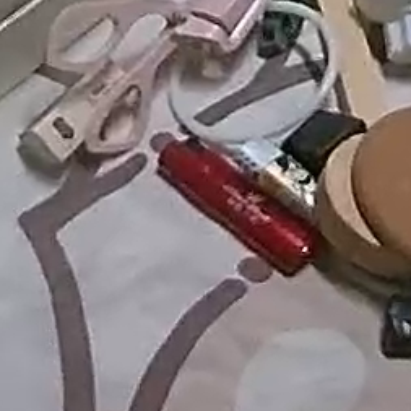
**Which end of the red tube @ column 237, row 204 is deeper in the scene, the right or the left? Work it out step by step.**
Ends: right column 312, row 260; left column 163, row 146
Axis, left to right (right, down, forward): x=0.71, y=0.58, z=-0.40
Result: the left end

